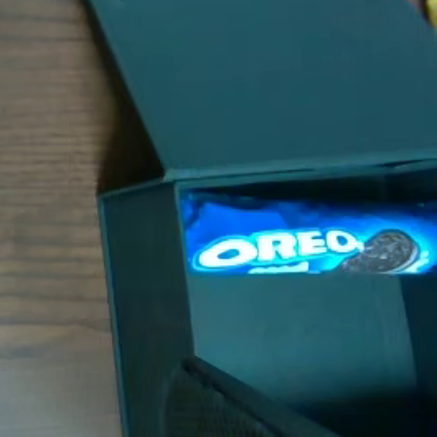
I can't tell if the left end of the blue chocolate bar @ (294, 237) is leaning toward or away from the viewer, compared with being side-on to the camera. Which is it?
toward
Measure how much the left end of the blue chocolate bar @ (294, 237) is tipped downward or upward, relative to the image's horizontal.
up by 1 deg
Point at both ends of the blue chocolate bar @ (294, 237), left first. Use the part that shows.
(181, 236) and (436, 239)
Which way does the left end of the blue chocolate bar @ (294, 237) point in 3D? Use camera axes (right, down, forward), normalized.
x=-0.85, y=-0.01, z=-0.53
